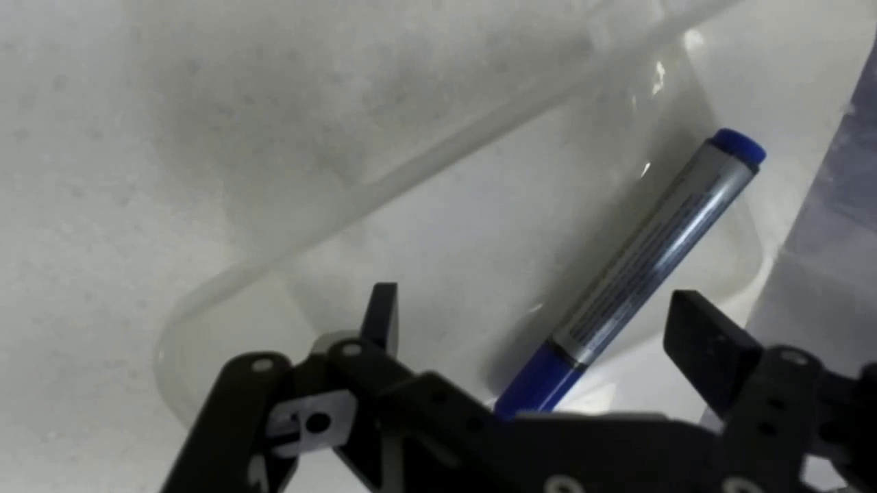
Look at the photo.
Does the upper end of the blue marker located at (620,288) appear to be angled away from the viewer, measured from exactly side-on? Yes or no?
No.
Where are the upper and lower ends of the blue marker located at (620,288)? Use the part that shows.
(749,138) and (506,423)
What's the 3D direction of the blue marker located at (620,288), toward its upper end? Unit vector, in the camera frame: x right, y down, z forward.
(0.51, -0.78, -0.36)
